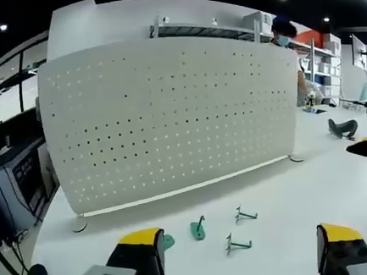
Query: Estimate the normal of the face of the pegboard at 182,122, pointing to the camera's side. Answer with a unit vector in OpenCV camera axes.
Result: [0.27, 0.25, -0.93]
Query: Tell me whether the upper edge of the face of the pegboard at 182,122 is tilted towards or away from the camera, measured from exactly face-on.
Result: Towards the camera
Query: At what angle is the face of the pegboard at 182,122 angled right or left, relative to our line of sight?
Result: 16° right
